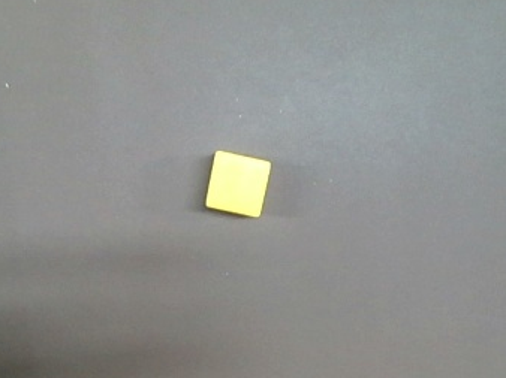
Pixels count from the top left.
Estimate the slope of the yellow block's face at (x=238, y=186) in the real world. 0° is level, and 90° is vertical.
3°
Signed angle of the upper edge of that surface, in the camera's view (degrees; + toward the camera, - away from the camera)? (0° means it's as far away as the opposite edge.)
0
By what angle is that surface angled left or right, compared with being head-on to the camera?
Left by 1°
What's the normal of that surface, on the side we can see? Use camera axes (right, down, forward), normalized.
x=0.00, y=0.01, z=-1.00
